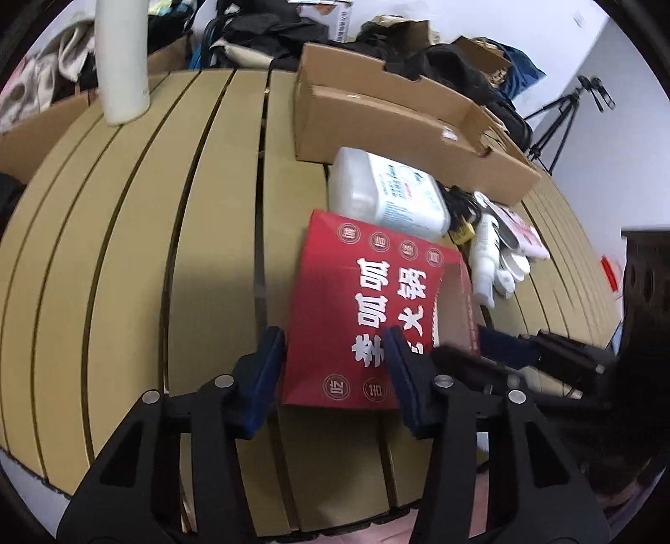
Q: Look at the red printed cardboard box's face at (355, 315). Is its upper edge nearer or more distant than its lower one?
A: More distant
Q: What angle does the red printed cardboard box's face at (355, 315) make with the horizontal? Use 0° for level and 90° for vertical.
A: 5°
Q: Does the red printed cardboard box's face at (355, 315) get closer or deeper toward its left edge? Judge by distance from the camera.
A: Closer
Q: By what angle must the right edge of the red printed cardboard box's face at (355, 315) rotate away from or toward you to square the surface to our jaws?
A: Turn it 15° toward me
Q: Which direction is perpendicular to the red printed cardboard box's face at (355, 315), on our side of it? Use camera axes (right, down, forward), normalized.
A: x=0.28, y=-0.40, z=-0.87
